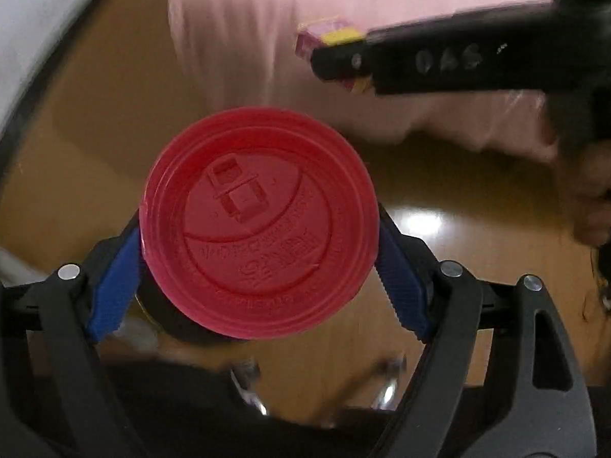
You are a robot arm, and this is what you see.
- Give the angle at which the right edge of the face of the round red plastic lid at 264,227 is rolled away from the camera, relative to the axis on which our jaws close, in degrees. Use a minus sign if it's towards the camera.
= -1
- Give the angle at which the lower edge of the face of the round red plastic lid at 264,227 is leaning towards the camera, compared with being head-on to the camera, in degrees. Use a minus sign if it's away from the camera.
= -2
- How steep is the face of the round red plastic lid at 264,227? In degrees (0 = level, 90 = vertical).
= 12 degrees.
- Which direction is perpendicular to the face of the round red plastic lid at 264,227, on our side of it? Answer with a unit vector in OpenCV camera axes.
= x=0.15, y=0.04, z=-0.99
